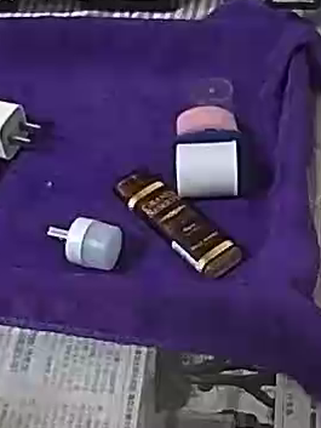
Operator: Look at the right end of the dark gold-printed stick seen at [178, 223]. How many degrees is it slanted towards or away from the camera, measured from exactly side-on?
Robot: towards by 33°
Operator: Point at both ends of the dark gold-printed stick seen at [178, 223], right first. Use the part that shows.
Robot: [233, 272] and [123, 174]
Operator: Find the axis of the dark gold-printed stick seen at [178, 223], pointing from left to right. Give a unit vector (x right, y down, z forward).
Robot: x=0.61, y=0.55, z=-0.56
